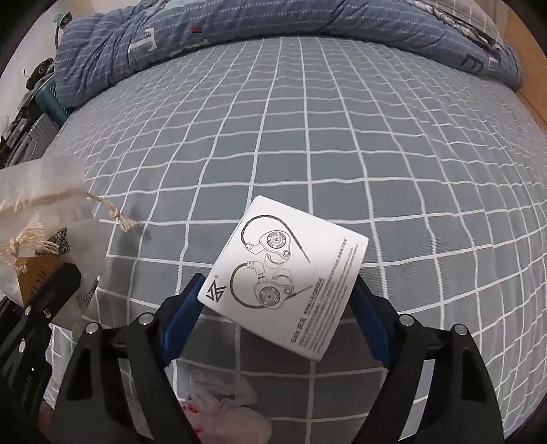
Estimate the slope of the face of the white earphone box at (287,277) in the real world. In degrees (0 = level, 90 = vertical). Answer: 3°.
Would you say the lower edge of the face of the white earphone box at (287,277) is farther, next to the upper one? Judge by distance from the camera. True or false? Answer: False.
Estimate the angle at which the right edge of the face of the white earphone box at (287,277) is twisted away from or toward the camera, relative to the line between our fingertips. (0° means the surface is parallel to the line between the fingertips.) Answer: 2° toward.
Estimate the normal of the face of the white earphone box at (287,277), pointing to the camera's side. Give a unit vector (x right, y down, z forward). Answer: (-0.06, -0.44, -0.90)
